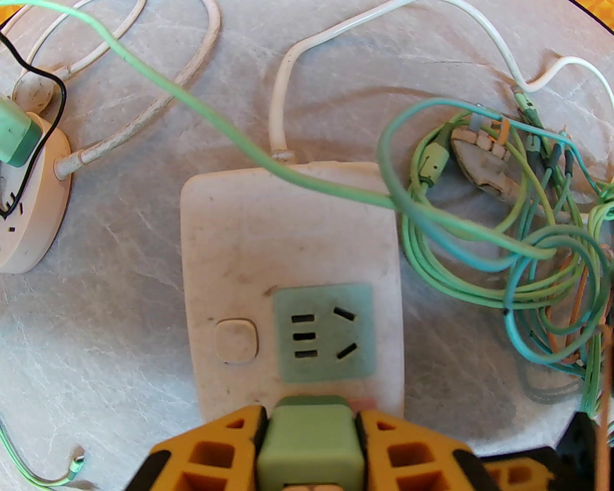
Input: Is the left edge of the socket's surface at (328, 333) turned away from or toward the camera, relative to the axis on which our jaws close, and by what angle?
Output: 1° away from the camera
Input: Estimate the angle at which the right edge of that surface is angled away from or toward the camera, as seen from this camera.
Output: 7° away from the camera
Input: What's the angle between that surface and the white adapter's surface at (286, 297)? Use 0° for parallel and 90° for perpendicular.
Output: 0°
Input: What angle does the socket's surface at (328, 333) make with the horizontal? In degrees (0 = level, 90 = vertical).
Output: 1°
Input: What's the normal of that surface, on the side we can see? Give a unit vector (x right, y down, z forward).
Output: (0.05, -0.10, -0.99)
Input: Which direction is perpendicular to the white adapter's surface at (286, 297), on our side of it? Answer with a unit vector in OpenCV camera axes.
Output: (0.05, -0.09, -0.99)
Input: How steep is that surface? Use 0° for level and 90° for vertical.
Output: 0°
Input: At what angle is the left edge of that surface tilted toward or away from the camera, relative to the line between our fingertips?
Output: 1° away from the camera
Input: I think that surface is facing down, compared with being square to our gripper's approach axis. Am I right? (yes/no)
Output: No
